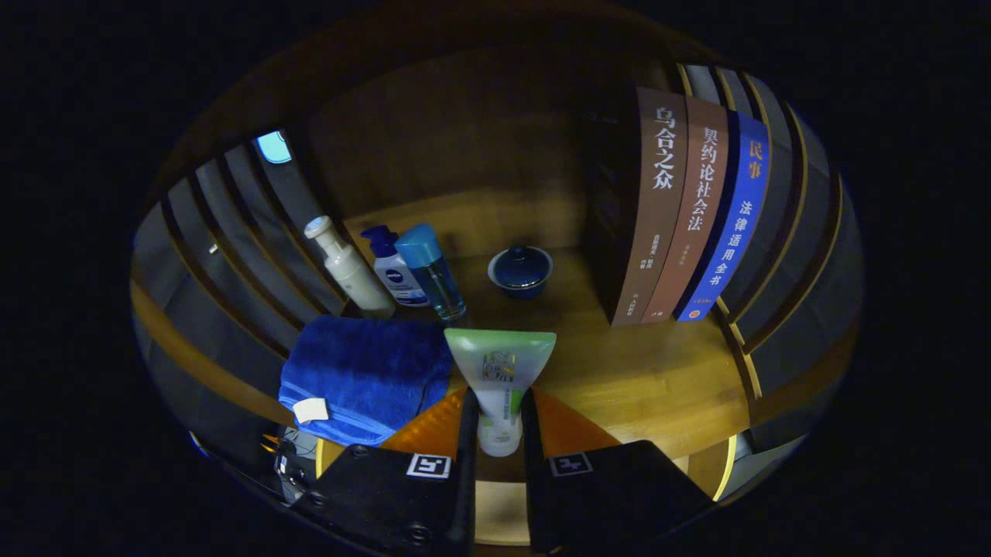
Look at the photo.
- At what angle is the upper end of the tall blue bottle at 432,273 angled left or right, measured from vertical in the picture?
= Left by 27 deg
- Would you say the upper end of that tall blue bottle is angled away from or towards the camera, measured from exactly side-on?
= Towards the camera
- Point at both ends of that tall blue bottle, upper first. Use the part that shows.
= 410,227 and 457,319
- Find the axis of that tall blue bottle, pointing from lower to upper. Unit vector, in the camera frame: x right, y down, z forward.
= x=-0.17, y=-0.71, z=-0.68
